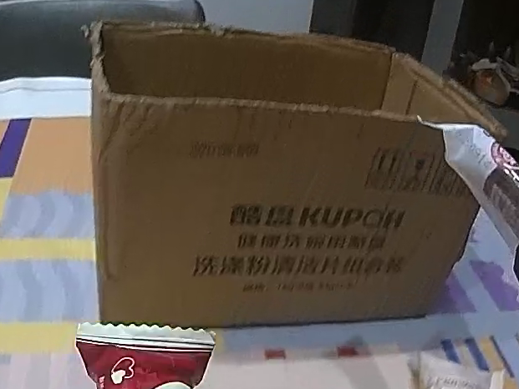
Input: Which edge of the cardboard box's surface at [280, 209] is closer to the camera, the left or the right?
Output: Left
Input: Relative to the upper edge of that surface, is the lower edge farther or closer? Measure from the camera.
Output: Farther
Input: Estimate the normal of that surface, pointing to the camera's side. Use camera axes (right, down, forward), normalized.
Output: [0.24, 0.56, -0.80]
